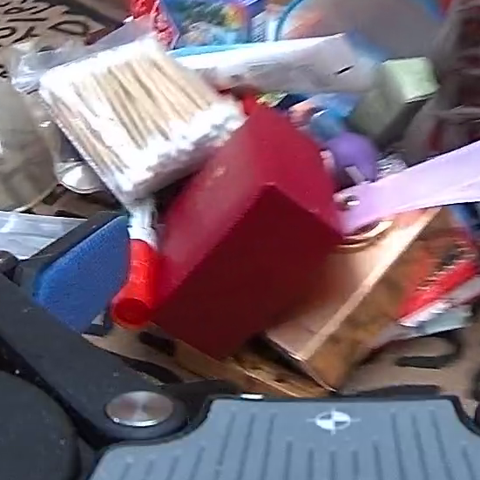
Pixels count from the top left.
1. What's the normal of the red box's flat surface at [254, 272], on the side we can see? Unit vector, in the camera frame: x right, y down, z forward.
[0.01, 0.49, -0.87]
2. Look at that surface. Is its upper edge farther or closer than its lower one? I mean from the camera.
Closer.
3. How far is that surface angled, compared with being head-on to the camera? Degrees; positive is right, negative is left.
2
